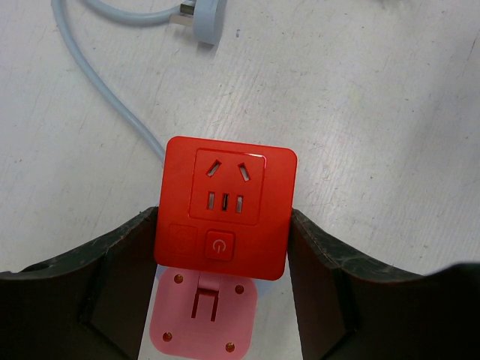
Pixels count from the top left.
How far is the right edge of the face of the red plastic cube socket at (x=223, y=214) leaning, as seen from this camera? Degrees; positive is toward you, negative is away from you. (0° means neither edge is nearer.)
4

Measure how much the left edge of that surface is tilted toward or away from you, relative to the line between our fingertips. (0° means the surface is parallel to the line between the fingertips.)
away by 1 deg

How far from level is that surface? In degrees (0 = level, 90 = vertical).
4 deg

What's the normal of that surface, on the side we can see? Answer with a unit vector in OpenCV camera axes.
[-0.02, -0.05, -1.00]

